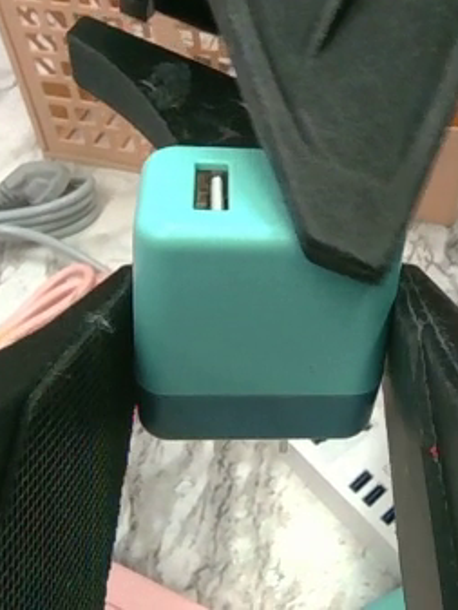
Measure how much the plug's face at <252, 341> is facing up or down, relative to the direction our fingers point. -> 19° up
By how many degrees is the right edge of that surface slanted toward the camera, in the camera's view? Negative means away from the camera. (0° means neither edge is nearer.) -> 3
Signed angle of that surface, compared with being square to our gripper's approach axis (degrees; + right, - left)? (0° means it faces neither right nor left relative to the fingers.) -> 0
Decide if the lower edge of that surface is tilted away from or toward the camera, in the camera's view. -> away
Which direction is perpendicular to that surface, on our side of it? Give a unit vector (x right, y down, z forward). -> (-0.07, 0.65, -0.76)
